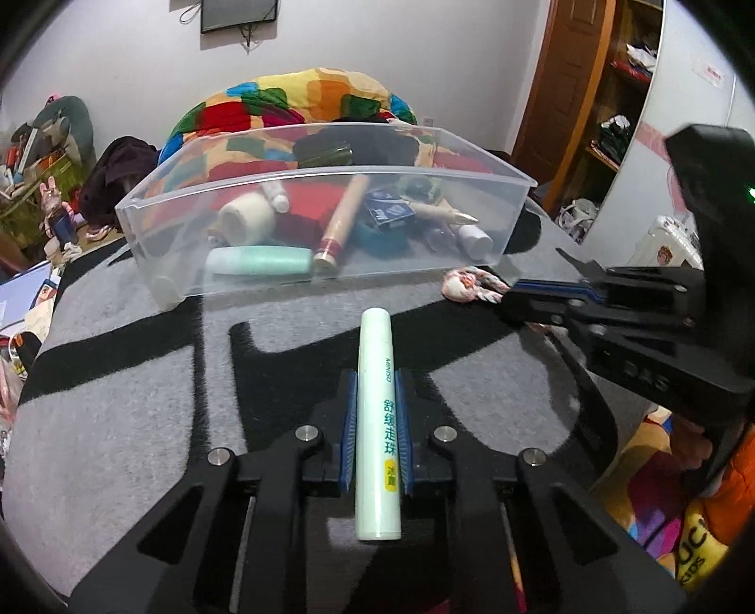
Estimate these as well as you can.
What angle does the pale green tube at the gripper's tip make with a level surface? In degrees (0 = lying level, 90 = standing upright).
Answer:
5°.
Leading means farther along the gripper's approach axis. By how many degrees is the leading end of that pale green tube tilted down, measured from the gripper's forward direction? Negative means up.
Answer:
-24
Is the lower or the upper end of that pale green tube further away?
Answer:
The upper end.
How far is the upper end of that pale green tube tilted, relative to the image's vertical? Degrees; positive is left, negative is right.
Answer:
1
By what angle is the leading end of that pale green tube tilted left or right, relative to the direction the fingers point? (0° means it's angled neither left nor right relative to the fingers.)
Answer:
Left by 1°.
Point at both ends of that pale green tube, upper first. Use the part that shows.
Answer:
(376,308) and (380,541)
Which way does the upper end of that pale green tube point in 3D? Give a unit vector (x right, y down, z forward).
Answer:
x=-0.01, y=-0.65, z=0.76
